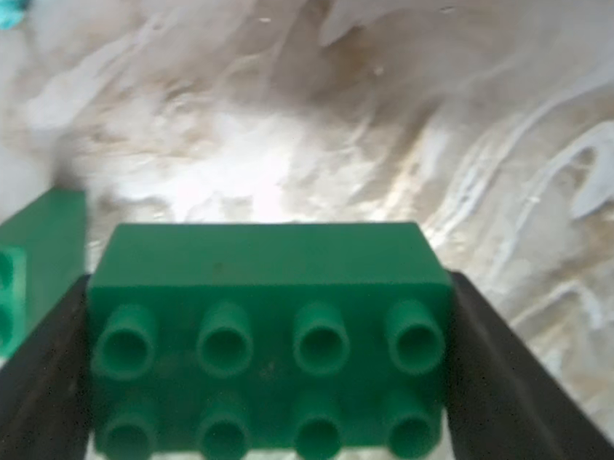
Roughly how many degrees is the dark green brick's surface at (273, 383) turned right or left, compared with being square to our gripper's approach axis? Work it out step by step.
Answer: Normal (right, down, forward): [0.15, 0.45, -0.88]
Fingers: [-0.05, -0.74, 0.67]
Result: right by 5 degrees
